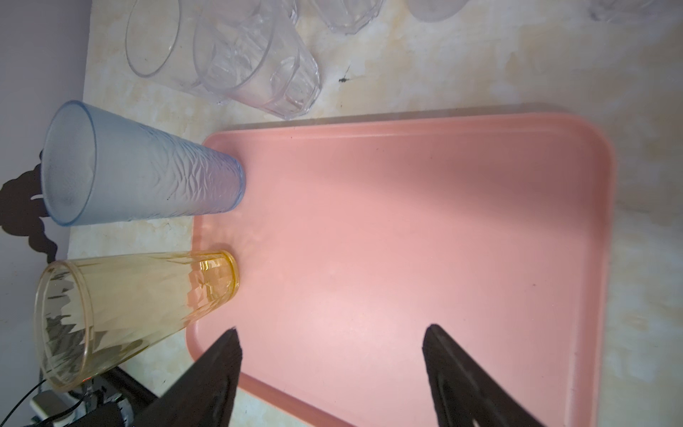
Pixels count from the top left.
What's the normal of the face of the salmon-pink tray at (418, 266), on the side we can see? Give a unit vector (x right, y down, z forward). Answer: x=-0.37, y=0.01, z=-0.93
